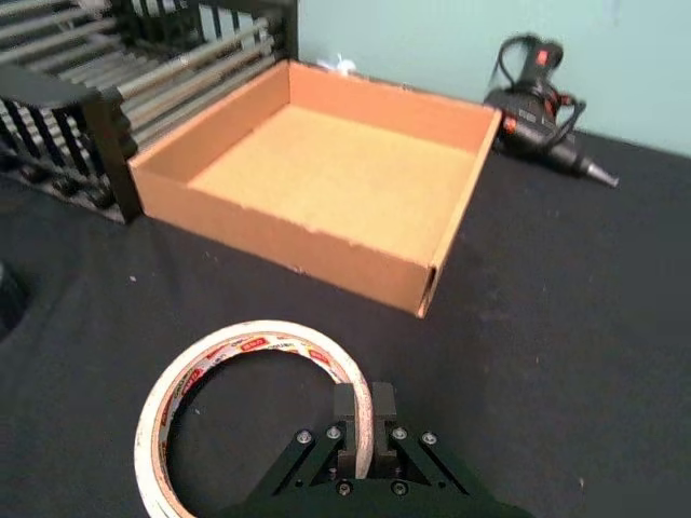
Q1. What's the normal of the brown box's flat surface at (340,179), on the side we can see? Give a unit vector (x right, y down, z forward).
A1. (0.04, -0.71, -0.70)

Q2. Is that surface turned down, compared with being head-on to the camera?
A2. no

